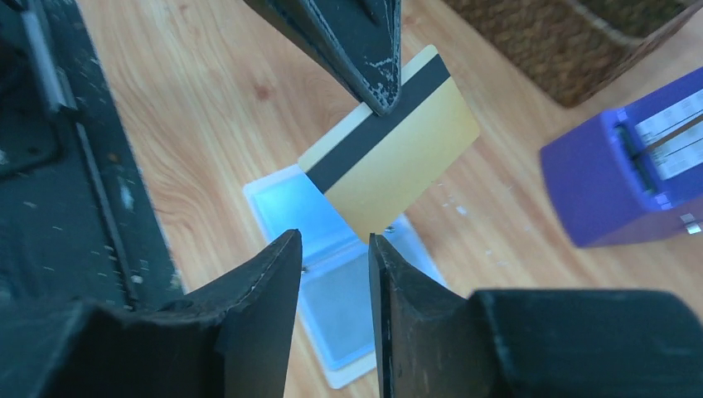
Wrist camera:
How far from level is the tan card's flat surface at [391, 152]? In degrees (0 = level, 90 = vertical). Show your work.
Normal (right, down, forward): (0.38, 0.11, -0.92)
Up: (0.10, -0.39, -0.91)
Result: 33°

